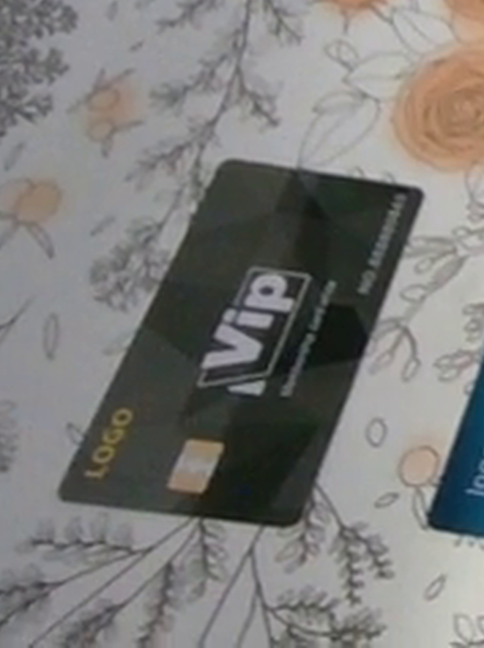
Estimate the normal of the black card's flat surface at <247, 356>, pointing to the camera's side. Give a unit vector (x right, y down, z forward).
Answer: [-0.34, -0.31, -0.89]
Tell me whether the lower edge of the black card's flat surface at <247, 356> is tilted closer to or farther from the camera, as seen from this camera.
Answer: Closer
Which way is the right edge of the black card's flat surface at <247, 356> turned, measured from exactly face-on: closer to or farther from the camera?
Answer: Closer
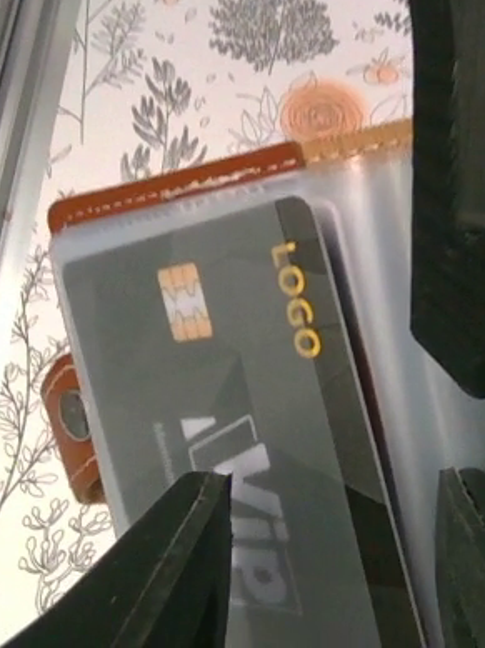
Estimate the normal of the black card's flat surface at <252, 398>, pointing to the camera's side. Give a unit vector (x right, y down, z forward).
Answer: [-0.56, 0.19, -0.81]
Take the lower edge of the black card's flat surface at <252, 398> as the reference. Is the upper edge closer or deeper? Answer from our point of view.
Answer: Closer
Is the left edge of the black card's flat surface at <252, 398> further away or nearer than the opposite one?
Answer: Further away
